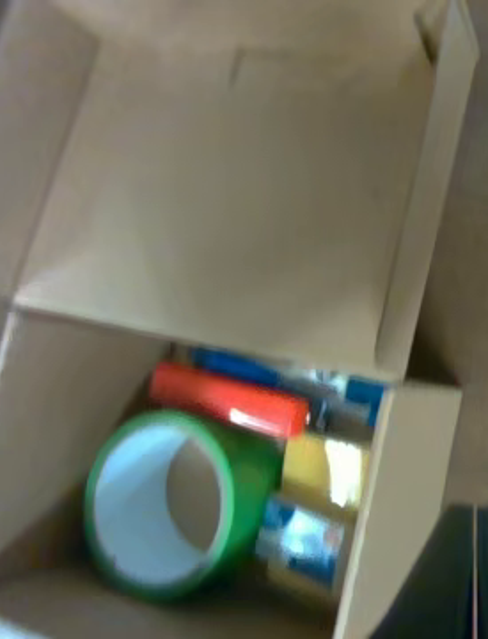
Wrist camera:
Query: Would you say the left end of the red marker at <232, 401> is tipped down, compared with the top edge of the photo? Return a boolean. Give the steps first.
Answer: Ends: left <152, 377>; right <307, 424>
Result: false
